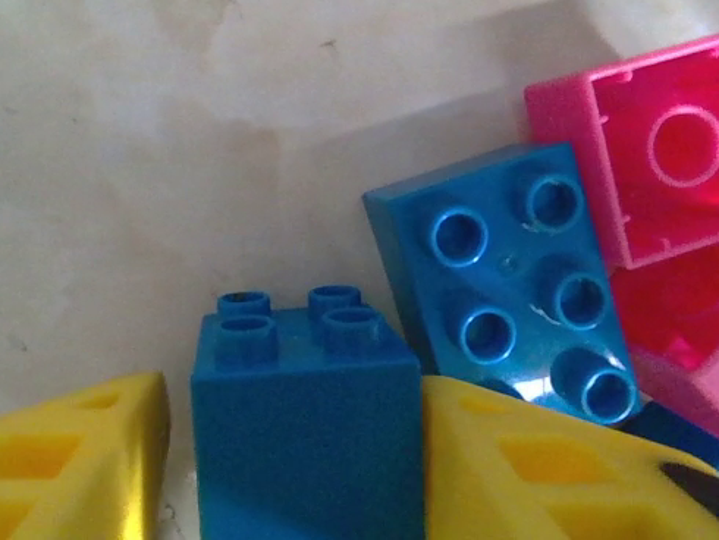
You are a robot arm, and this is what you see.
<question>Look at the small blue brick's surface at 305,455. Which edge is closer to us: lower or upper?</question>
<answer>Upper</answer>
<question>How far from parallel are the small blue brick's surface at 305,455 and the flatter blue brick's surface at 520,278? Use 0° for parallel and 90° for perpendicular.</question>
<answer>3 deg</answer>
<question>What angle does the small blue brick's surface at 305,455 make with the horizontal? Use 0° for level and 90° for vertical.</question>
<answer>5 deg</answer>
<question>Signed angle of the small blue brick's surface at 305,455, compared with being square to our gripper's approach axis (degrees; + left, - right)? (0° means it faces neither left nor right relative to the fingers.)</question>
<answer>0</answer>
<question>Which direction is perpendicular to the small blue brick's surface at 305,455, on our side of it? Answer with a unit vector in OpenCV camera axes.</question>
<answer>(0.13, 0.16, -0.98)</answer>
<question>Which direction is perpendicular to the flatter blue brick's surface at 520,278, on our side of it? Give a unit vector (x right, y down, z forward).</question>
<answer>(0.14, 0.22, -0.97)</answer>
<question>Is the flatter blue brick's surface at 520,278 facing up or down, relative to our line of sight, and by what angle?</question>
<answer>14 deg down</answer>
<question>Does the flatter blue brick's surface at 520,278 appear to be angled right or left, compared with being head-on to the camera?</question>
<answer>Right</answer>
